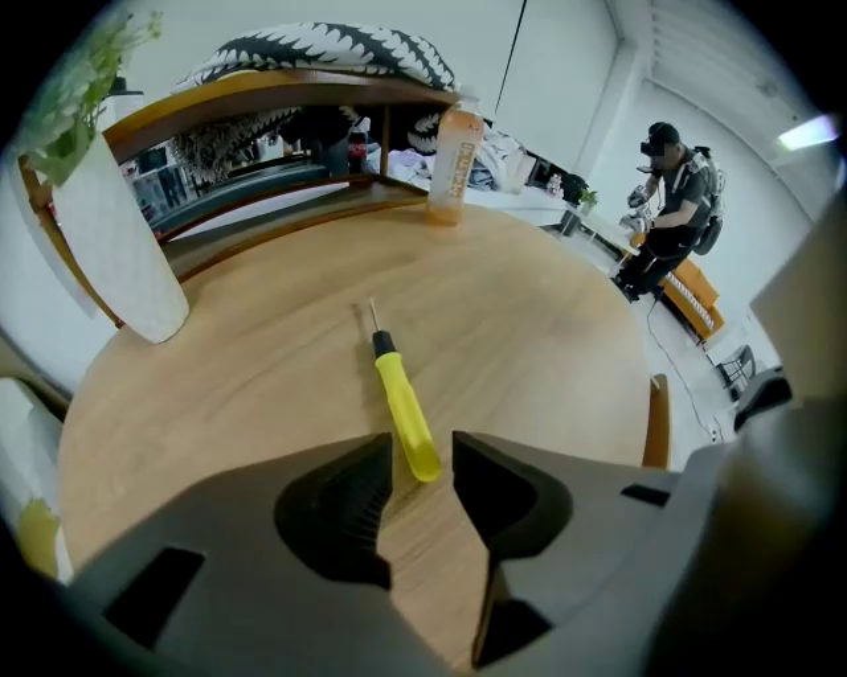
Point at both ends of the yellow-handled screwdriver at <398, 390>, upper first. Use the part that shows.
<370, 302> and <431, 481>
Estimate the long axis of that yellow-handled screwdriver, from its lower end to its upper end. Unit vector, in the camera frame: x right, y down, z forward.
[-0.36, -0.78, 0.51]
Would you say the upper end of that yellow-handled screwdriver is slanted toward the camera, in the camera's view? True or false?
False.
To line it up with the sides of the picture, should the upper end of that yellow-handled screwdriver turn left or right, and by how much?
Turn it right by 19 degrees.
